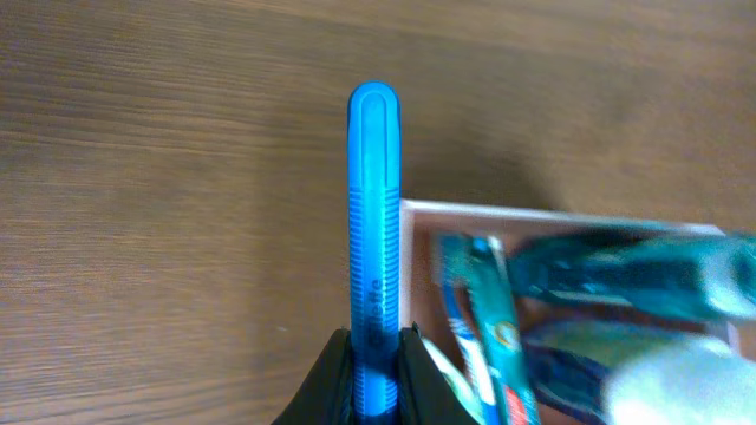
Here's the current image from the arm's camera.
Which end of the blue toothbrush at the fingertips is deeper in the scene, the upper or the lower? lower
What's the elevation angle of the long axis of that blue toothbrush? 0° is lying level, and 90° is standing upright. 13°
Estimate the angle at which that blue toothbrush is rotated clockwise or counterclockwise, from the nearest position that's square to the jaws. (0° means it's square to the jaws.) counterclockwise by 1°
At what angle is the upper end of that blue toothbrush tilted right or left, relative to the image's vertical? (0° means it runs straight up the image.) 0°
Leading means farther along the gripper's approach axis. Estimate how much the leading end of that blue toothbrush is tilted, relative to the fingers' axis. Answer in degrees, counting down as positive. -68
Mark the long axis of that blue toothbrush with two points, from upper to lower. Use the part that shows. column 374, row 82 and column 374, row 423
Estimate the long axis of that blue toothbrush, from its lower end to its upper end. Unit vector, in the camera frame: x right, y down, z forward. (0.00, -1.00, -0.07)
